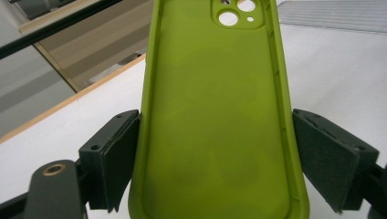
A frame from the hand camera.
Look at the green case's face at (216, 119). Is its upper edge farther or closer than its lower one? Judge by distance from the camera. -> farther
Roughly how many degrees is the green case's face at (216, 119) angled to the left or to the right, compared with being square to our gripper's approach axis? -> 0 degrees
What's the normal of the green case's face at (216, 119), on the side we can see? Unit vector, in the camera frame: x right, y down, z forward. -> [0.00, -0.34, -0.94]
